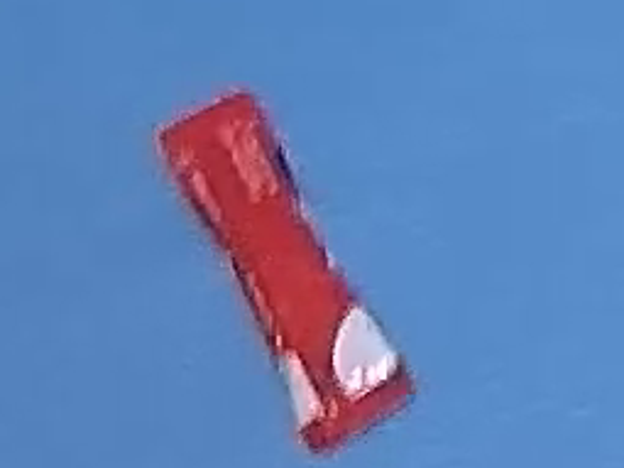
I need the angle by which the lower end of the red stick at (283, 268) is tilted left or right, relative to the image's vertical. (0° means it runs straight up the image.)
27° right
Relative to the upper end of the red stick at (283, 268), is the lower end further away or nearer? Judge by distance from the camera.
Nearer
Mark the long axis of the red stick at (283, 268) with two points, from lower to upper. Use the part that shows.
(370, 429) and (201, 104)
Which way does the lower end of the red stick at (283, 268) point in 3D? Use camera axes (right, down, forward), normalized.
x=0.33, y=0.58, z=-0.75
